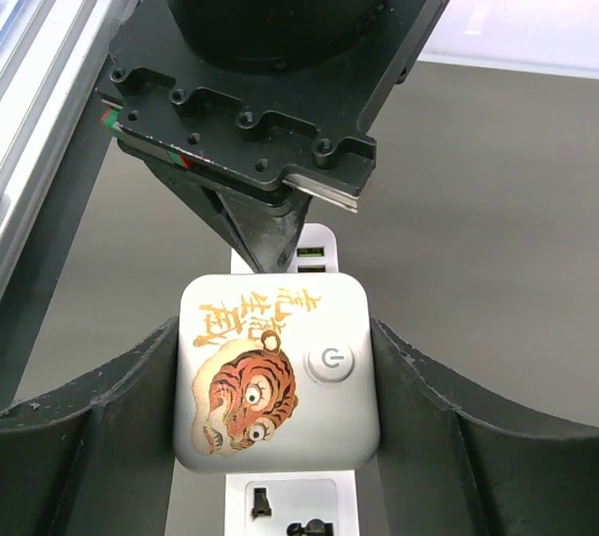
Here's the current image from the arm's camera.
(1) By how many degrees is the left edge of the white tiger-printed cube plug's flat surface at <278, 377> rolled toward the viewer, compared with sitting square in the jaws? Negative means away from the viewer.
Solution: 3
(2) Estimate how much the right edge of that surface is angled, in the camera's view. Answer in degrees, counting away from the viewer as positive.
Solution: 2
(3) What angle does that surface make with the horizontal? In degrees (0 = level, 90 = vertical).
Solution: 4 deg
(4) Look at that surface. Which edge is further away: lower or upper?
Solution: the upper edge
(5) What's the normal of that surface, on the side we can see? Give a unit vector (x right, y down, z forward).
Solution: [0.08, -0.38, -0.92]
